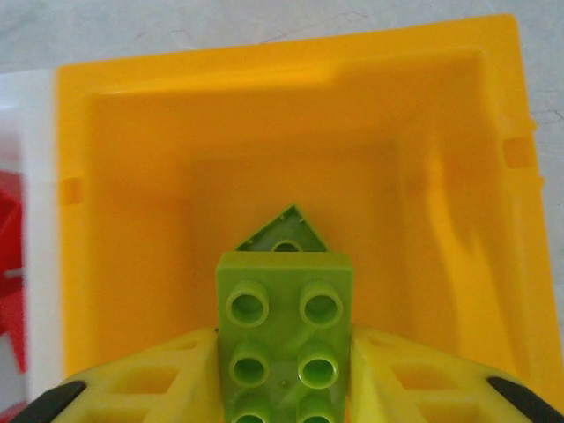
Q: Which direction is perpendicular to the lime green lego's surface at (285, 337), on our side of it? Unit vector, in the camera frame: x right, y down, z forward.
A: (-0.01, 0.18, -0.98)
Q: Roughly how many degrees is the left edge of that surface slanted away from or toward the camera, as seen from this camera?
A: 0 degrees
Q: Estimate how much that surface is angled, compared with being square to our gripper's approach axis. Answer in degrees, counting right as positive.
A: -1
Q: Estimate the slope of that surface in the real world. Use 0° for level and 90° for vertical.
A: 14 degrees
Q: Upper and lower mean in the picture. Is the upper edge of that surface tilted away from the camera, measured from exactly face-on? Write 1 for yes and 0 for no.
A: 0
